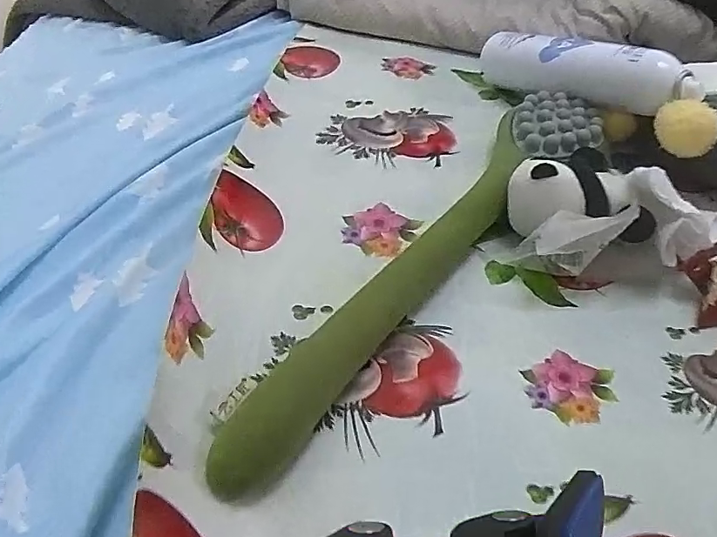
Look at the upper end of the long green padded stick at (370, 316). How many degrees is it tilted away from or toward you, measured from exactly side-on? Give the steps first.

Ends: upper (543, 149); lower (216, 496)
Axis, lower to upper (right, down, forward): (0.59, -0.52, 0.61)
Result: 42° away

